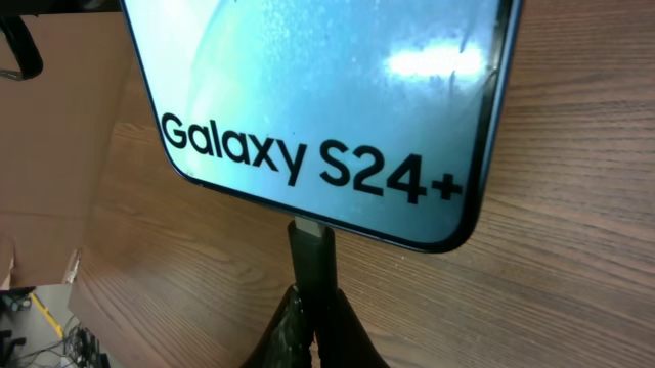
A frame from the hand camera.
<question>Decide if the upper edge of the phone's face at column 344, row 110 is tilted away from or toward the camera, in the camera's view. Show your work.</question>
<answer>Normal (right, down, forward): [-0.43, 0.40, -0.81]
Result: toward</answer>
